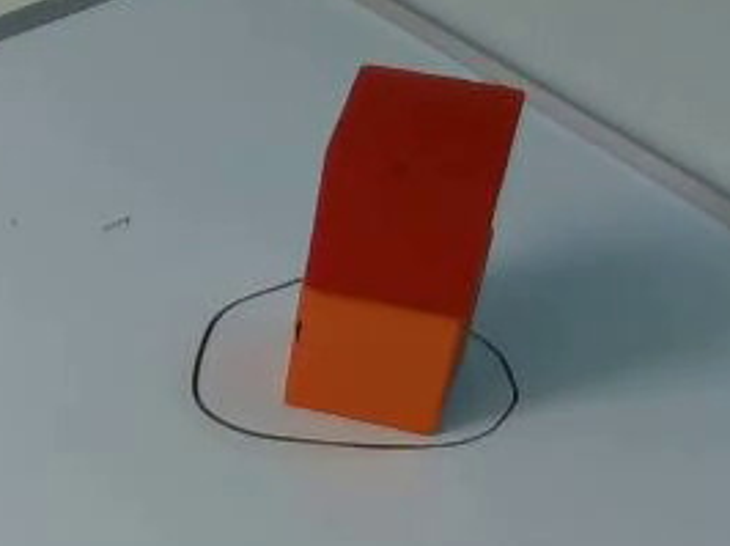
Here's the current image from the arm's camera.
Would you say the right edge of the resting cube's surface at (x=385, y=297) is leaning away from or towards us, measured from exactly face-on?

towards us

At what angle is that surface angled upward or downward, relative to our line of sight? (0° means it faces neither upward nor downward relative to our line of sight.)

35° downward

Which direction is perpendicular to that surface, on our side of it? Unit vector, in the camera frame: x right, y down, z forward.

[-0.20, 0.55, -0.81]

